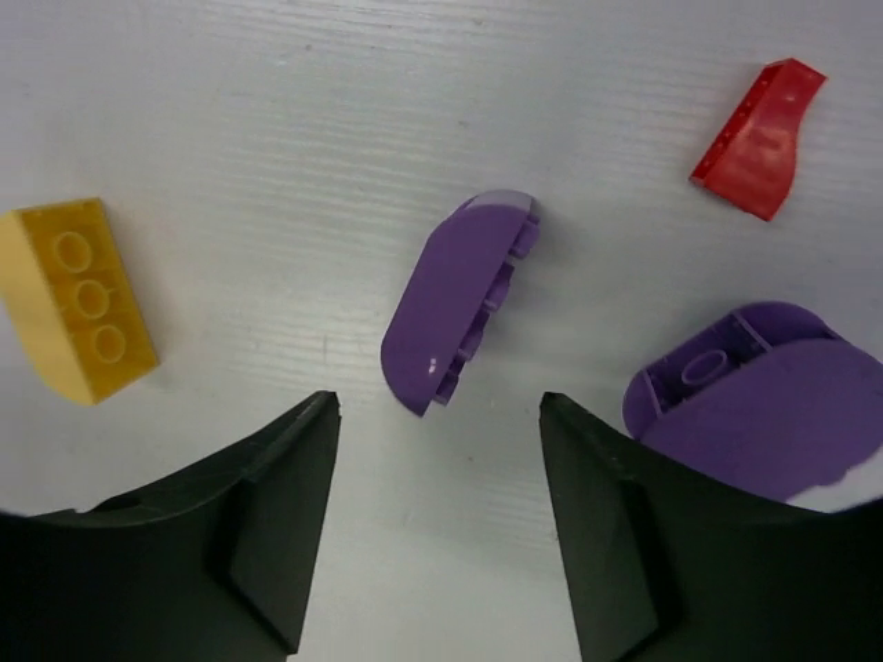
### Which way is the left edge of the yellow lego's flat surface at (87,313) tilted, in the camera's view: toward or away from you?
toward

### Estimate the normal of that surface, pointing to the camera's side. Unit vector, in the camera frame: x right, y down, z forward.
[0.92, 0.00, -0.40]

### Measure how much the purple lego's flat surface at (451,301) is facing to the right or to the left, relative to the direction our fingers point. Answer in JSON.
{"direction": "left", "degrees": 15}

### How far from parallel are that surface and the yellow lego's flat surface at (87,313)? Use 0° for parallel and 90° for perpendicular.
81 degrees

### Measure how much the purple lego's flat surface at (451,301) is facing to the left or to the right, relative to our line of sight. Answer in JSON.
{"direction": "left", "degrees": 13}

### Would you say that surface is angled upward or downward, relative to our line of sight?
down

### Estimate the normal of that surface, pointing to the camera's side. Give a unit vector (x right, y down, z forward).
[-0.24, 0.33, -0.91]

